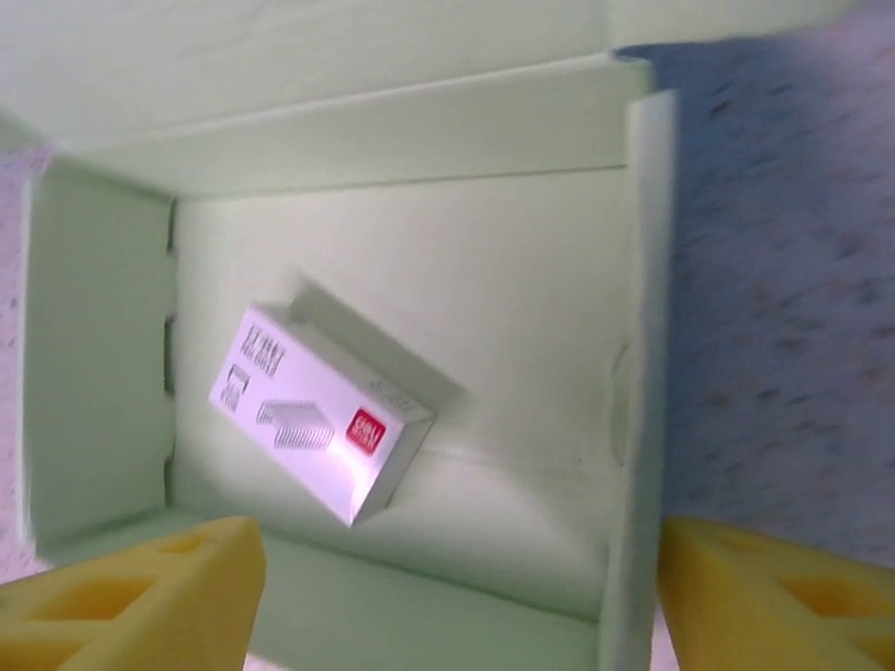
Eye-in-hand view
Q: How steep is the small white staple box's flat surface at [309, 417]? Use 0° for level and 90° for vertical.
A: 1°
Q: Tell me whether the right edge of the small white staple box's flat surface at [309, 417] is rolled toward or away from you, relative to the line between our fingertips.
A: Toward
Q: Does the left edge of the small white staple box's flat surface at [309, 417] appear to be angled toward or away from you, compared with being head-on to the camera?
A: Away
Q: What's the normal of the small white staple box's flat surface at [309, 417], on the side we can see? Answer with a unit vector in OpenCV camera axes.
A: (-0.41, -0.01, -0.91)
